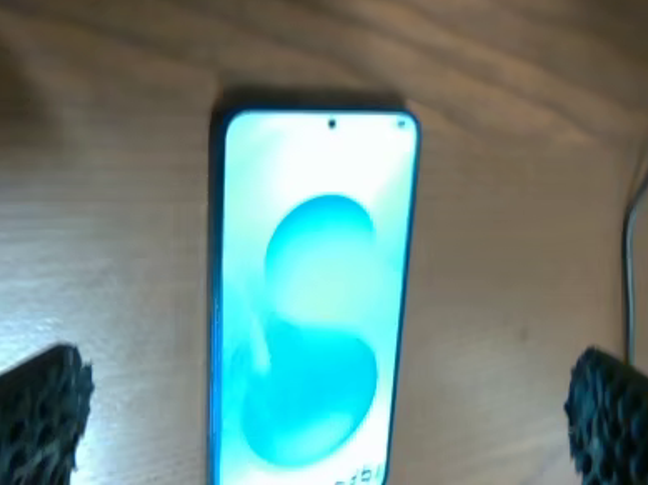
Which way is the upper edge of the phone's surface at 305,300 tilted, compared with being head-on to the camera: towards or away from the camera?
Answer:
towards
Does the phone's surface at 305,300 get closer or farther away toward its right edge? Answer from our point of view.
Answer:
farther away
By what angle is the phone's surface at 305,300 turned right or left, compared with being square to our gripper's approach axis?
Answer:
right by 33°
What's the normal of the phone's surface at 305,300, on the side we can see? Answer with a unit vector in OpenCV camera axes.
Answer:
(0.52, 0.29, -0.80)
